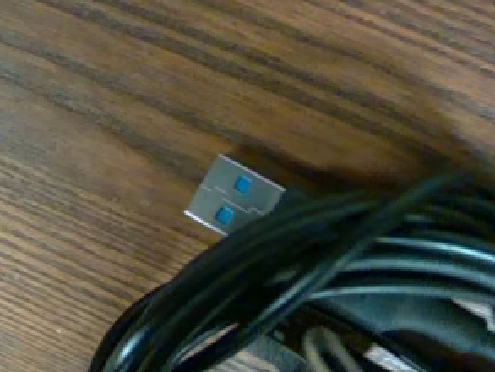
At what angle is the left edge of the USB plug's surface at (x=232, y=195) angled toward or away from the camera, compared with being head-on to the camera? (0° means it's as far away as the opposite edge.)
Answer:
away by 4 degrees
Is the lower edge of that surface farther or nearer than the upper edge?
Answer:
farther
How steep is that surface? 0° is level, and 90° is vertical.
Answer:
4 degrees
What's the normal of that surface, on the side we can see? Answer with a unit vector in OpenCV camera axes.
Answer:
x=-0.04, y=0.18, z=-0.98
